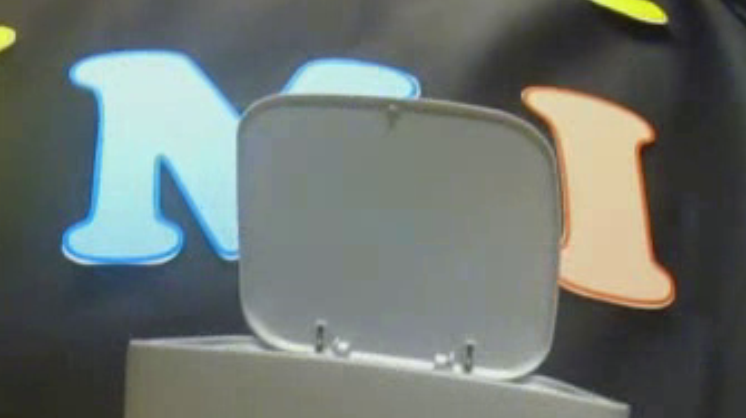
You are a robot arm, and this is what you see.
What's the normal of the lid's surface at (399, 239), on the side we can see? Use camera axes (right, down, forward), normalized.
(-0.09, -0.15, -0.98)
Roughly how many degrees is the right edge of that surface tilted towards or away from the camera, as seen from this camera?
towards the camera by 3 degrees
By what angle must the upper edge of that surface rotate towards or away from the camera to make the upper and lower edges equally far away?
turn it towards the camera by 6 degrees
